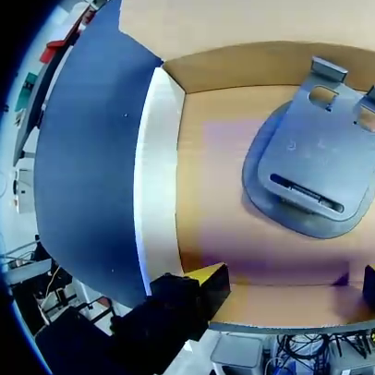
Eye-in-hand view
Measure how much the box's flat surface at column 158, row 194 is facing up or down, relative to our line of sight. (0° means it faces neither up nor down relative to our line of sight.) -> up by 1°
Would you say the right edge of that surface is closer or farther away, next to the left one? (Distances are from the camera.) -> farther away
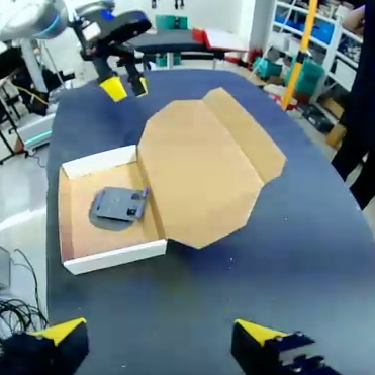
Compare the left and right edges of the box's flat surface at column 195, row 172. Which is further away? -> the left edge
